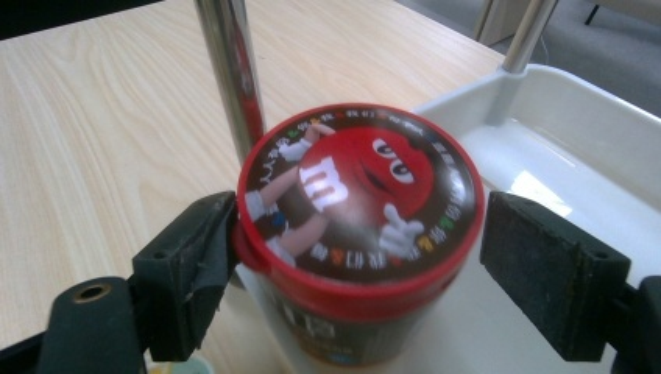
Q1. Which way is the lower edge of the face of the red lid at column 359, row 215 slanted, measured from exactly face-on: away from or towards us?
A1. towards

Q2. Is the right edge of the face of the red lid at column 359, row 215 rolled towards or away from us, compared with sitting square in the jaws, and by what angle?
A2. 0 degrees

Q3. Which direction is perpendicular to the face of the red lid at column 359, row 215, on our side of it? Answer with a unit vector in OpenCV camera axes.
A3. x=0.02, y=-0.61, z=-0.79

